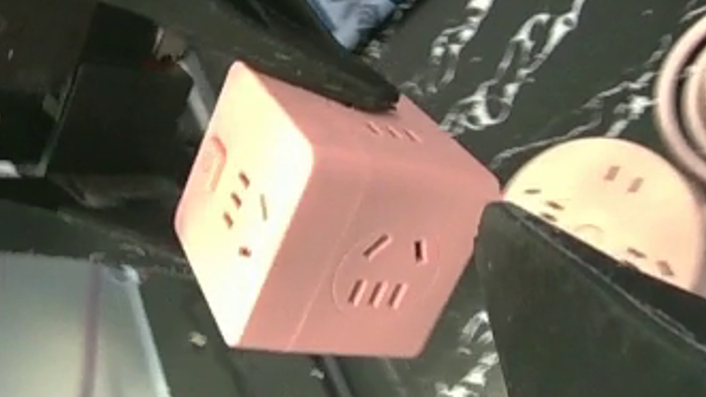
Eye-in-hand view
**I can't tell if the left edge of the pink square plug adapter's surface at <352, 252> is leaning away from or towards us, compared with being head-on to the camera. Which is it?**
towards

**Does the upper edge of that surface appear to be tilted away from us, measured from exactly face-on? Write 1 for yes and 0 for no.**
0

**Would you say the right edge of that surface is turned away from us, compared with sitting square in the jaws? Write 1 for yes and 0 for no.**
1

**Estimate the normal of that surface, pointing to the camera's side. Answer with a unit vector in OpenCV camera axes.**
(0.40, 0.53, -0.75)

